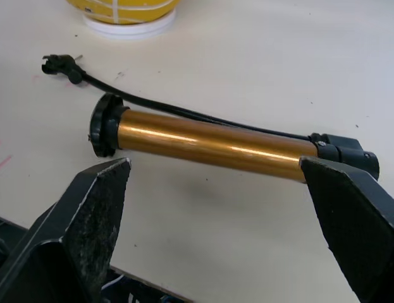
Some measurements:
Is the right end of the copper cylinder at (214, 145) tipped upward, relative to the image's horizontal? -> No.
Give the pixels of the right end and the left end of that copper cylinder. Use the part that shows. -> (315, 163) and (118, 127)
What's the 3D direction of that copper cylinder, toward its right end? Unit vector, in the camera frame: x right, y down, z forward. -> x=0.98, y=0.19, z=-0.01
